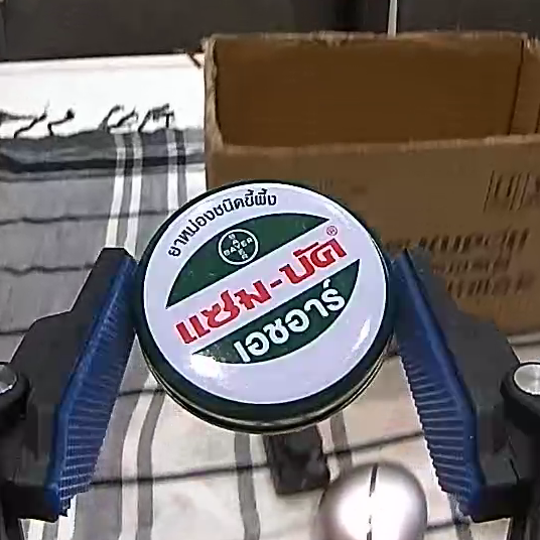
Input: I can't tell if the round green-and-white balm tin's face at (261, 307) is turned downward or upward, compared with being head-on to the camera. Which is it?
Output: Up.
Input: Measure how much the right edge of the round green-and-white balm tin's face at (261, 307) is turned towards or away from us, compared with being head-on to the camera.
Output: Towards by 3 degrees.
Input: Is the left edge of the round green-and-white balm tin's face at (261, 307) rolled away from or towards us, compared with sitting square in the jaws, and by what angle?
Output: Away by 4 degrees.
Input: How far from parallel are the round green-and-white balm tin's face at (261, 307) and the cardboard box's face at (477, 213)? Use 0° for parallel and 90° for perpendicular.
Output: 67 degrees.
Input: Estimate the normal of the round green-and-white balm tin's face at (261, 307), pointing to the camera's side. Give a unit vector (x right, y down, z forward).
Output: x=-0.04, y=-0.41, z=-0.91
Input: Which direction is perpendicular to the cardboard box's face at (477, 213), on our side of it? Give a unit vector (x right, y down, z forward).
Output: x=0.07, y=0.68, z=-0.73
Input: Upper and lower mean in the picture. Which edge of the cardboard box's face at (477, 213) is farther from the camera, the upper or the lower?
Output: Lower.
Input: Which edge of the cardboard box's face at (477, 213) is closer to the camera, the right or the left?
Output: Left.
